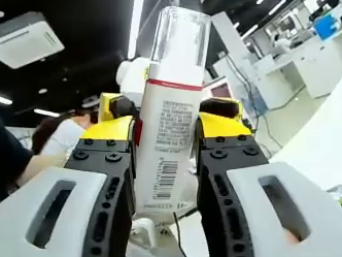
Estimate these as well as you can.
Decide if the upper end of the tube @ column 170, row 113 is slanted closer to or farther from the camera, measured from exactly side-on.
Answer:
Closer.
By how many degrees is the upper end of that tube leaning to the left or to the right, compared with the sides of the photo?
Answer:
Right by 9°.
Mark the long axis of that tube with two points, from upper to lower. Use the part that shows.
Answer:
column 185, row 8 and column 151, row 215
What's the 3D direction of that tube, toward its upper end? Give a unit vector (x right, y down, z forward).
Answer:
x=0.15, y=-0.95, z=-0.27
